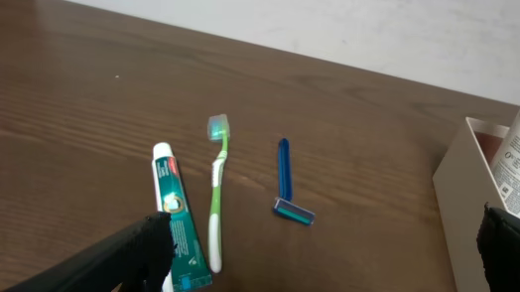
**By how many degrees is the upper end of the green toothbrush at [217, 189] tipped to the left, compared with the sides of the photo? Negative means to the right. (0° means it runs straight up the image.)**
-3

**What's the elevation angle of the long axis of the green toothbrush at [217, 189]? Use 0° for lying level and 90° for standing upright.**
0°

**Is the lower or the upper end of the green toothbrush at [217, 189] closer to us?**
lower

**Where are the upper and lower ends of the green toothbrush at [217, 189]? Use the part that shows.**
[221, 114] and [212, 273]

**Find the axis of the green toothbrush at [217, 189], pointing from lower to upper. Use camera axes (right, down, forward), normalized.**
x=-0.06, y=-0.65, z=0.76

